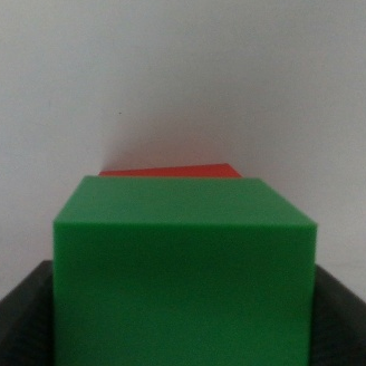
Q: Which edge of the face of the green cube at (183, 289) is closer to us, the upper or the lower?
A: the upper edge
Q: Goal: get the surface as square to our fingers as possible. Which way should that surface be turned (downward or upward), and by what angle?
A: turn it downward by 14 degrees
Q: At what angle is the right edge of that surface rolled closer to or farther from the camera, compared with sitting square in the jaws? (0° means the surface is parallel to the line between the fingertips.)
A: closer to the camera by 1 degree
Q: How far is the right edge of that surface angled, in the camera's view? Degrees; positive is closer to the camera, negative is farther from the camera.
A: -3
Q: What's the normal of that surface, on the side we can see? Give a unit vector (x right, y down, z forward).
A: x=0.05, y=0.15, z=-0.99
